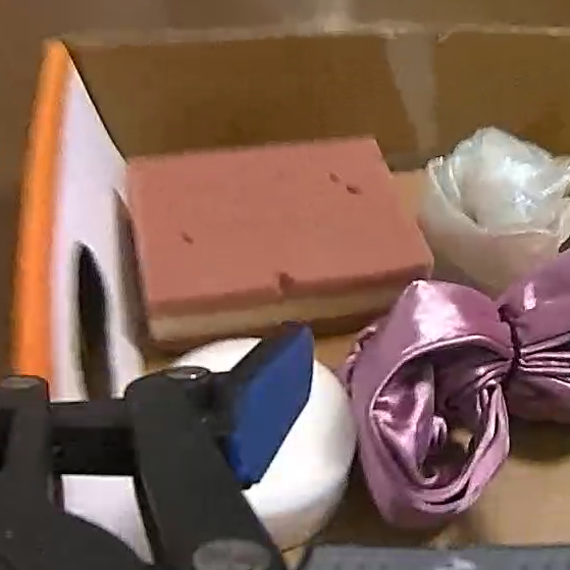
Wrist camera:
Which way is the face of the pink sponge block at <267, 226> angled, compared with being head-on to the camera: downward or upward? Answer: up
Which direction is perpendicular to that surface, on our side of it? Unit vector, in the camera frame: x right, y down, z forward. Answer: (0.05, -0.65, -0.76)
